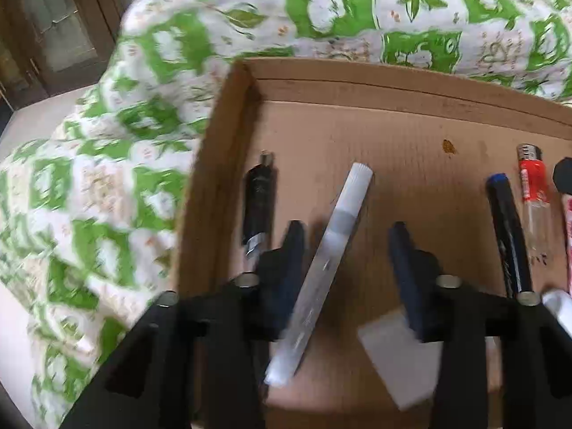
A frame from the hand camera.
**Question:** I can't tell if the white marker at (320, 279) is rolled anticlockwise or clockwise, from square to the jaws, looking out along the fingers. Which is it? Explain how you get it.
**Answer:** Ends: upper (365, 164); lower (274, 389)
Axis, lower to upper (right, down, forward): (0.42, -0.89, 0.18)
Fingers: (0.19, -0.46, 0.87)
Result: Clockwise

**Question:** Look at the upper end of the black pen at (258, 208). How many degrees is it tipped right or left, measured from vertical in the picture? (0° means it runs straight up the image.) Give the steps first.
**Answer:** Ends: upper (266, 152); lower (253, 265)
Result: Right by 6 deg

